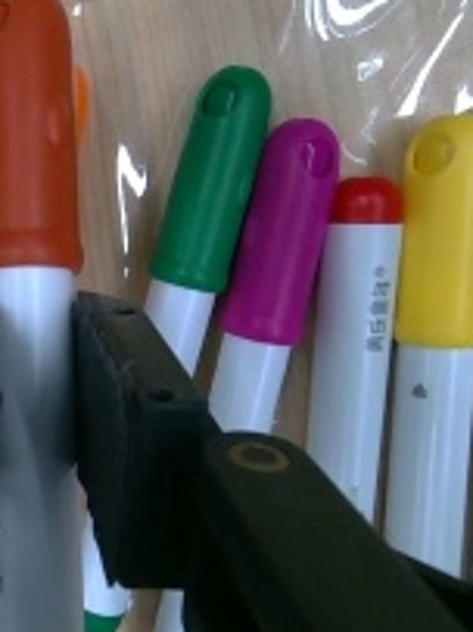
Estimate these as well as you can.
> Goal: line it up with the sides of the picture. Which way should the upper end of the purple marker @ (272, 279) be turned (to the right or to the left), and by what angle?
turn it 14° to the left
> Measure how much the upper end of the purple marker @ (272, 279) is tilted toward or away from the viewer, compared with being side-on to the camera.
3° toward the viewer
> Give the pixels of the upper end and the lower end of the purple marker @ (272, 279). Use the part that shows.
(311, 119) and (234, 431)
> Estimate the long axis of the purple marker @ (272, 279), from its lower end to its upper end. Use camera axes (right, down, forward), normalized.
[0.22, -0.97, -0.11]
